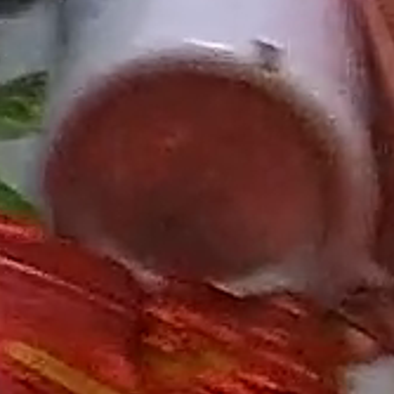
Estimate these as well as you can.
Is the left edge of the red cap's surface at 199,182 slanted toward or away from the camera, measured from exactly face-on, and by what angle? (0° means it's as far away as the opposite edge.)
away by 2°
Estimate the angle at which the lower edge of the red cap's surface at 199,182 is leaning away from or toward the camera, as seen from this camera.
away by 28°
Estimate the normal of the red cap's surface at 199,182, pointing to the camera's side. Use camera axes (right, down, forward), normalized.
[-0.03, 0.47, -0.88]
